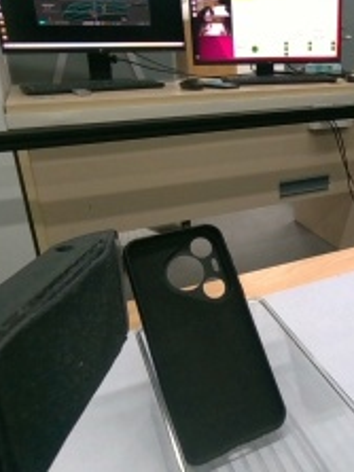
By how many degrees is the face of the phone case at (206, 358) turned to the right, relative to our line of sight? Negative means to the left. 8
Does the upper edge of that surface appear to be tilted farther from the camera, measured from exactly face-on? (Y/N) Y
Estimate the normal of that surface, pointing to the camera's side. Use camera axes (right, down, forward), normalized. (0.08, -0.40, -0.91)
